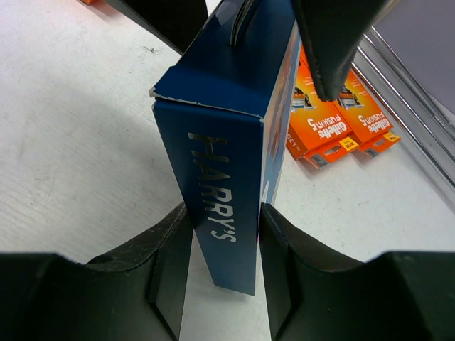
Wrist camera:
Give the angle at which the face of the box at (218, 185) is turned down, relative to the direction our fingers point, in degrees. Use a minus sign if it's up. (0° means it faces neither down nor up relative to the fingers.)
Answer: 4
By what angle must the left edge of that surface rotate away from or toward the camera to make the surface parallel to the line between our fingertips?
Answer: turn it 14 deg toward the camera
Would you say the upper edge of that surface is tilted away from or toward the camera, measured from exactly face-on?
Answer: toward
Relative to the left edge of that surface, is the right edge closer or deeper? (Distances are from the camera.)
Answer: closer
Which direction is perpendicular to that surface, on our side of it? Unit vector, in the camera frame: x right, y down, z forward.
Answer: x=-0.24, y=0.78, z=-0.58
